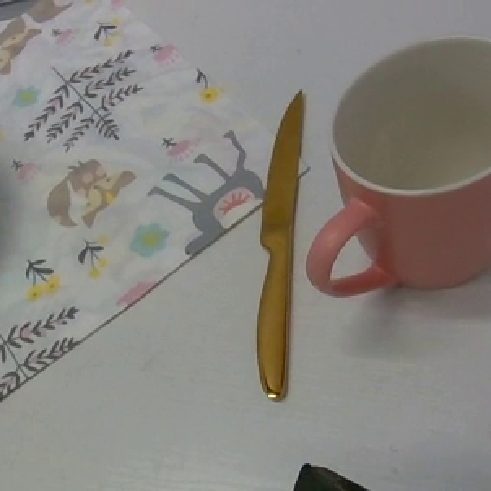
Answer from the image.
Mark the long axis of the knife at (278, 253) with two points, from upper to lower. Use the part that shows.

(287, 92) and (269, 400)

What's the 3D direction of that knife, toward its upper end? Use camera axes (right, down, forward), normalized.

(0.05, -0.83, 0.55)

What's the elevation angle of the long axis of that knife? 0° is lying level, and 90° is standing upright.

0 degrees

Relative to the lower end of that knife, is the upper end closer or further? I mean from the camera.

further

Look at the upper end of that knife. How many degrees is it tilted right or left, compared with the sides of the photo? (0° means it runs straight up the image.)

3 degrees right

